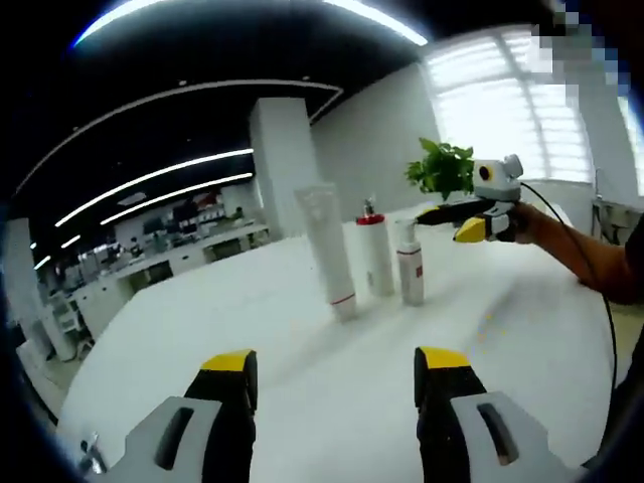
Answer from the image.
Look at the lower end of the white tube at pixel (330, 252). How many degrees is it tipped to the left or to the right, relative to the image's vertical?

to the right by 14°

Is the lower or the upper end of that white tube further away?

the lower end

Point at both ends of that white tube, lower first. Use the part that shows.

(347, 319) and (313, 186)

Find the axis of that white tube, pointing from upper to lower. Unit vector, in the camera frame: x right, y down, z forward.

[0.25, 0.96, 0.16]

